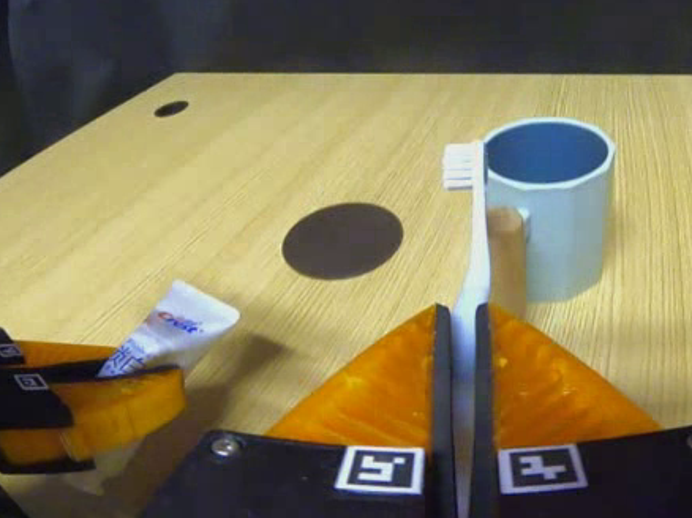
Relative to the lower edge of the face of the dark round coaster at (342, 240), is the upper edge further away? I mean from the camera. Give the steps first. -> Normal (right, down, forward): x=-0.25, y=-0.68, z=-0.69
Result: yep
